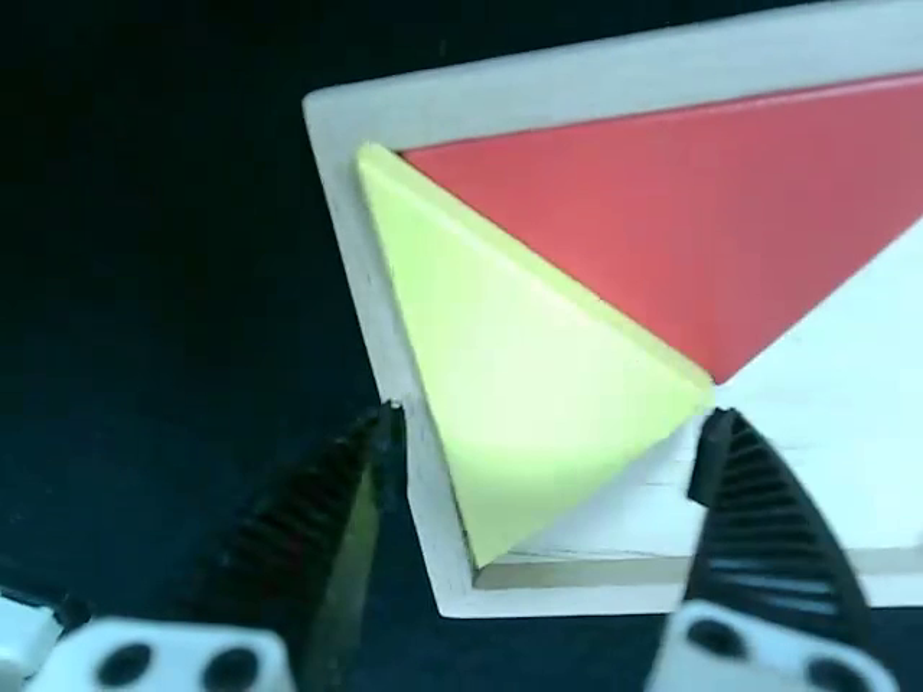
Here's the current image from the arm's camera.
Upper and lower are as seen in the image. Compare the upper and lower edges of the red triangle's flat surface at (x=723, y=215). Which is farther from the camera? Lower
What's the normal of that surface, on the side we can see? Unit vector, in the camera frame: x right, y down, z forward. (-0.05, 0.52, -0.85)
